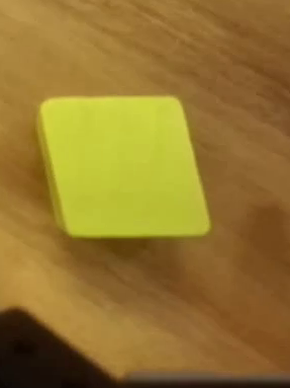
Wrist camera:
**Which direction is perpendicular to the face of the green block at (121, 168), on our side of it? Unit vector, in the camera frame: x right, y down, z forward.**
(0.16, 0.01, -0.99)

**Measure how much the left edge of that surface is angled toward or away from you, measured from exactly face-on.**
Toward by 7 degrees.

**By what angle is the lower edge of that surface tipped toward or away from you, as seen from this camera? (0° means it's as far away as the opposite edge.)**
Toward by 2 degrees.

